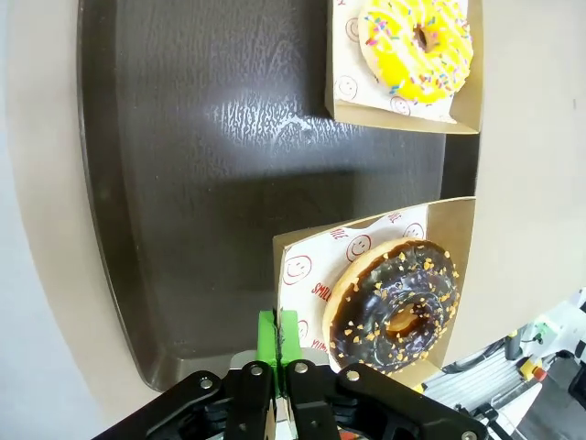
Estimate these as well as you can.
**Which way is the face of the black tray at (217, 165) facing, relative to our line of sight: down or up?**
Down.

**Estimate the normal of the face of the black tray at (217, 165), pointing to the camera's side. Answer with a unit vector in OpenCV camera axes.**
x=0.30, y=0.31, z=-0.90

